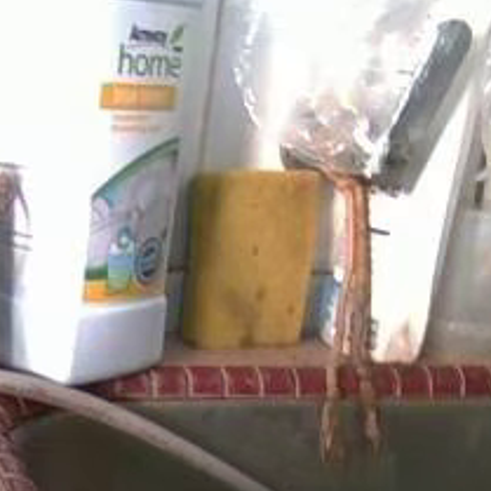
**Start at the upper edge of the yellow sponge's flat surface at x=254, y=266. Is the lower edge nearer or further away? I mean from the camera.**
further away

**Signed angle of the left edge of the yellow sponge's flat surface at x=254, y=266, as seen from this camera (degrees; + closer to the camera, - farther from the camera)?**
21

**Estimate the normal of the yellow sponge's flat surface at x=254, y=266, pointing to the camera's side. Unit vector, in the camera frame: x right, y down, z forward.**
x=0.34, y=0.14, z=-0.93

